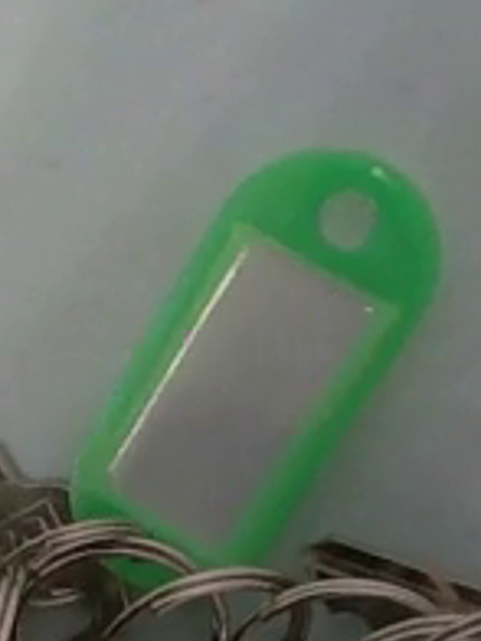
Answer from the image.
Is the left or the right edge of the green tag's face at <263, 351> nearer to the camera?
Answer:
right
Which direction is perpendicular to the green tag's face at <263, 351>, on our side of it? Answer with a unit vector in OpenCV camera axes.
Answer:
(-0.20, -0.01, -0.98)
